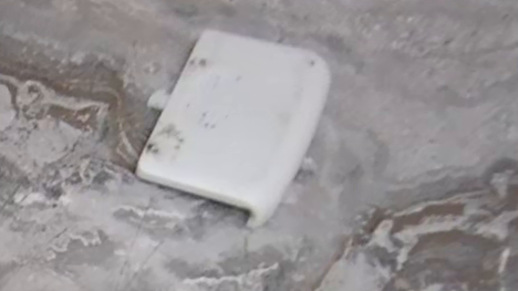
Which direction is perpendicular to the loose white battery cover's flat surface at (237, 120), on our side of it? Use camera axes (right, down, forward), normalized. (0.36, -0.67, -0.65)
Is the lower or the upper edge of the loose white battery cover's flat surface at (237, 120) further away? Upper
